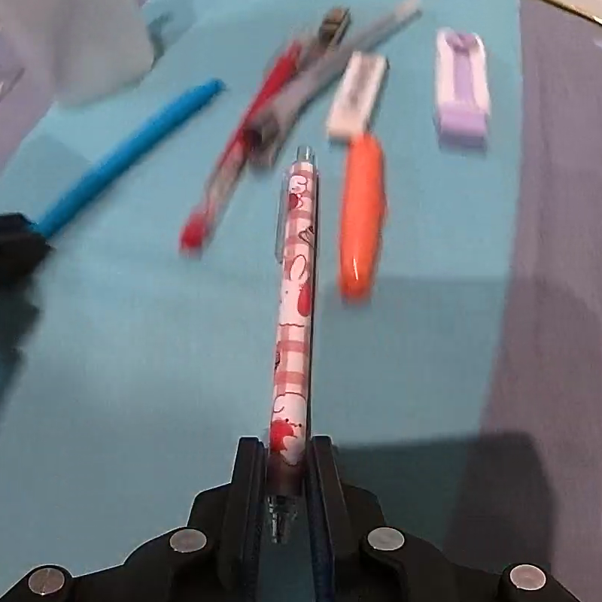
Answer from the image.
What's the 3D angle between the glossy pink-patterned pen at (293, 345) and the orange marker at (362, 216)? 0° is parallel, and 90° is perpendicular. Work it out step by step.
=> Ends: upper (303, 147); lower (281, 543)
Axis, lower to upper (right, down, forward): x=0.04, y=-0.89, z=0.46
Other ends: upper (368, 132); lower (355, 299)
Other axis, lower to upper: x=0.13, y=-0.93, z=0.34
Result: 9 deg
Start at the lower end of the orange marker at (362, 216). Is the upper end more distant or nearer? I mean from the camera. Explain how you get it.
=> Ends: upper (368, 132); lower (355, 299)
Axis, lower to upper (right, down, forward): x=0.13, y=-0.93, z=0.34
Result: More distant
